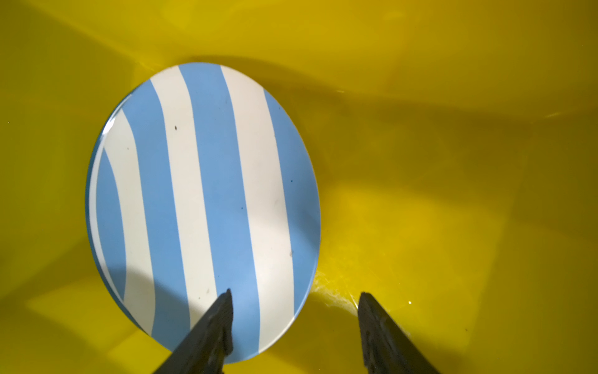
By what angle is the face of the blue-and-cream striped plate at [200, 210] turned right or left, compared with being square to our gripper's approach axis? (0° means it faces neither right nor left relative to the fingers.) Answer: 21° left
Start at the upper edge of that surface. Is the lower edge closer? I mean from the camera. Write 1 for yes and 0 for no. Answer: 0
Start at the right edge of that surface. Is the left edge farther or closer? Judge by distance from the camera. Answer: farther
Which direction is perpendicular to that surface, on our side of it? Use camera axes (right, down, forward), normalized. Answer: [-0.30, 0.08, -0.95]
